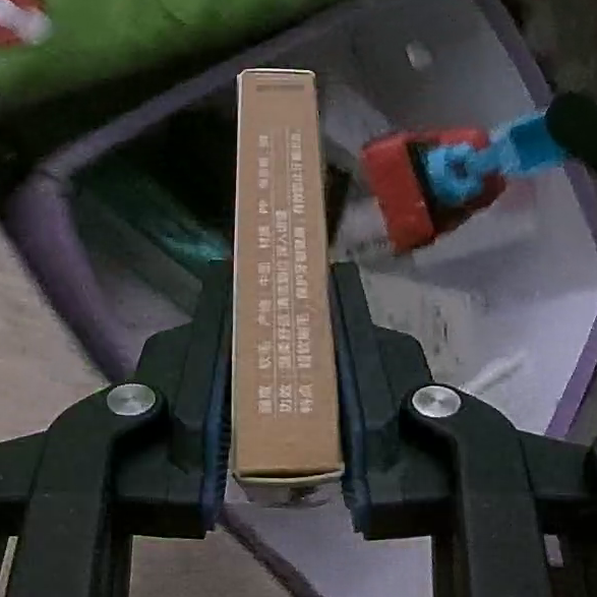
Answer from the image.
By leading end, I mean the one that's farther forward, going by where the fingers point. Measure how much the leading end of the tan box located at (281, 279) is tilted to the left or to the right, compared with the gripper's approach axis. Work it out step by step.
Ends: upper (276, 69); lower (286, 487)
Axis, lower to upper (right, down, forward): [-0.04, -0.90, 0.44]
Fingers: [-0.04, -0.53, 0.84]
Result: 1 degree to the left.
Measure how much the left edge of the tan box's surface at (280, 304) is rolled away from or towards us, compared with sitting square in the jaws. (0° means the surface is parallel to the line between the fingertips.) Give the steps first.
Normal (right, down, forward): [0.05, -0.44, -0.90]
Line between the fingertips: [1.00, 0.00, 0.05]
Result: 0 degrees.
